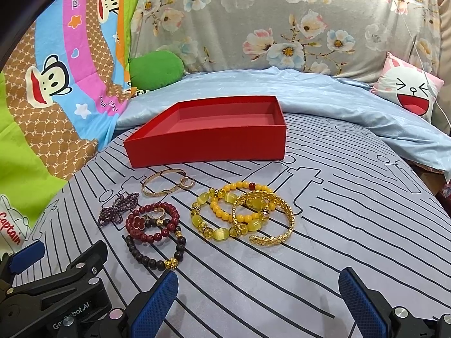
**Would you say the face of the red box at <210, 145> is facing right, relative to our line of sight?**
No

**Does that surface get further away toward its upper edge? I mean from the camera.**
No

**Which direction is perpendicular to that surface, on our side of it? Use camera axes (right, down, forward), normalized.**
[-0.14, 0.54, -0.83]

